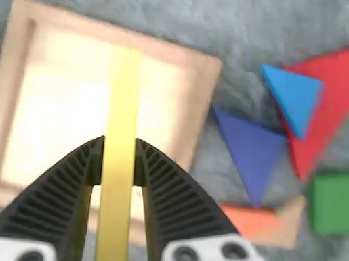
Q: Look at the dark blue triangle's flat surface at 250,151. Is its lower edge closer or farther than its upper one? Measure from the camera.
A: Farther
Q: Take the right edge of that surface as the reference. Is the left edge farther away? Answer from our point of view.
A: No
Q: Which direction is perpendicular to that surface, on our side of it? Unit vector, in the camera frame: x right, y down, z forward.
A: [0.11, 0.27, -0.96]
